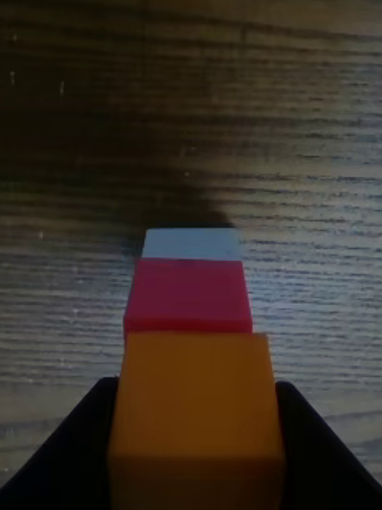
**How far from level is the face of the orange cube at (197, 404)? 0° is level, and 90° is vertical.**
72°

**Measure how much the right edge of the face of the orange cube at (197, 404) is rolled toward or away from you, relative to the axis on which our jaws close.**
away from me by 2°

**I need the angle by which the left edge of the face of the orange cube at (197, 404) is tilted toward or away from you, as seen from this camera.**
toward me by 2°

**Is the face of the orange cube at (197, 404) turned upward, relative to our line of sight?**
yes

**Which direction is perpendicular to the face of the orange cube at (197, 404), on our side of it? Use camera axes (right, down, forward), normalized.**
x=0.01, y=-0.74, z=-0.67

